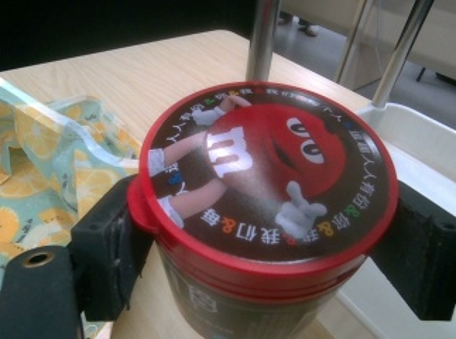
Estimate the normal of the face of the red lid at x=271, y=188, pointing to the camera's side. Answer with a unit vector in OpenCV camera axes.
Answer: x=0.06, y=-0.63, z=-0.78
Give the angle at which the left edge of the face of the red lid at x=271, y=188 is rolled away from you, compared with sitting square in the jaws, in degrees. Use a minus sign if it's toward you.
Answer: -3
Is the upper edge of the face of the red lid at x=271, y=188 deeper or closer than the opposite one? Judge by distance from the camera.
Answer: deeper
